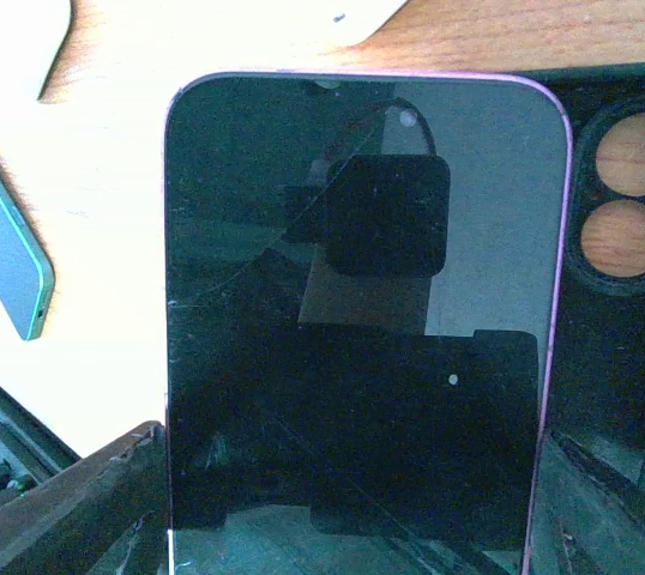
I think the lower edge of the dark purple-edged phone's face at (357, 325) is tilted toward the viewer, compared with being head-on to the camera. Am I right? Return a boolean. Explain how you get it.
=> Normal (right, down, forward): x=-0.09, y=0.14, z=-0.99
Result: False
